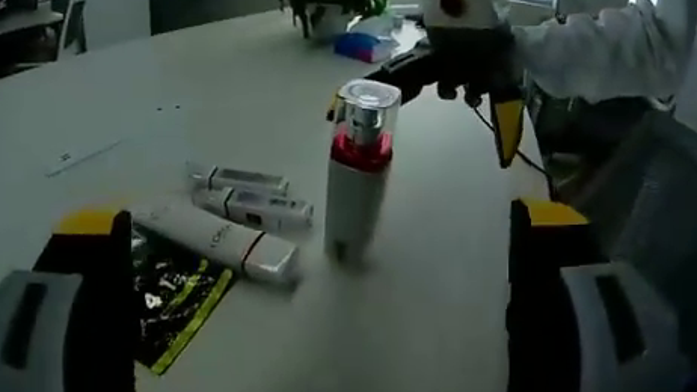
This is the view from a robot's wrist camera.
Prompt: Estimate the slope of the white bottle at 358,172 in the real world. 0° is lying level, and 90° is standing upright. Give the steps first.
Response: Ends: upper 371,79; lower 343,263
Axis, lower to upper (right, down, forward): (0.11, -0.81, -0.57)
Up: (0.08, -0.75, -0.65)
Result: 84°

